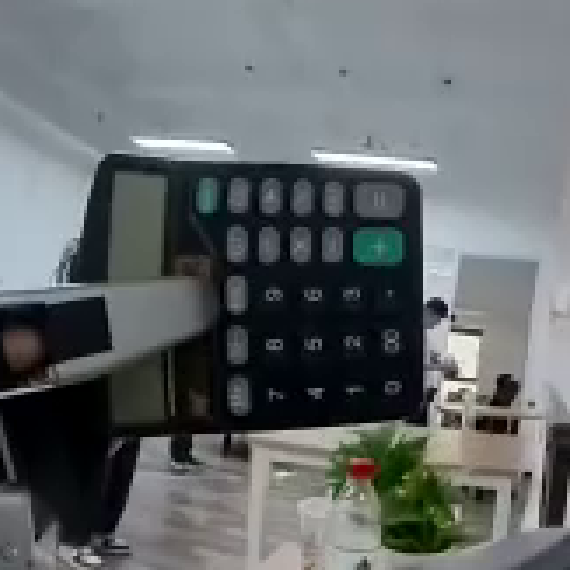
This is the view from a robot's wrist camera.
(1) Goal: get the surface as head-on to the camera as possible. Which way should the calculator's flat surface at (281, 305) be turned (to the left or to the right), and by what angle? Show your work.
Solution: Normal (right, down, forward): x=-0.09, y=-0.05, z=-1.00
Result: Turn it 5° right
